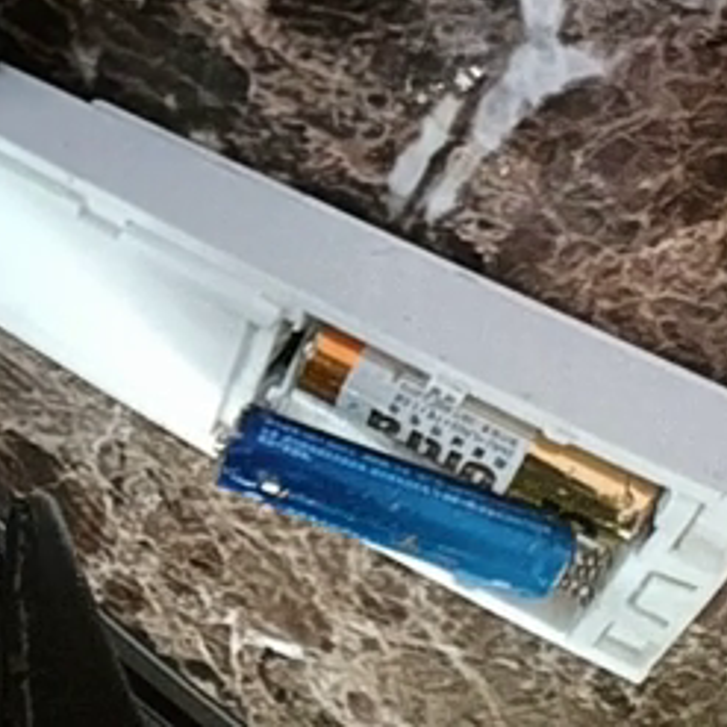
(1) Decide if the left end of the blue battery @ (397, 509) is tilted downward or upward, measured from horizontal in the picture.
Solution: Upward.
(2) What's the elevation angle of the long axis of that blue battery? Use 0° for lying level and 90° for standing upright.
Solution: 7 degrees.
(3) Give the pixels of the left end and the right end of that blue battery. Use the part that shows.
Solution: (228, 444) and (570, 568)
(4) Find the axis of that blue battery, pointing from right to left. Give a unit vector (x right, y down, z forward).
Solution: [-0.94, -0.35, 0.05]
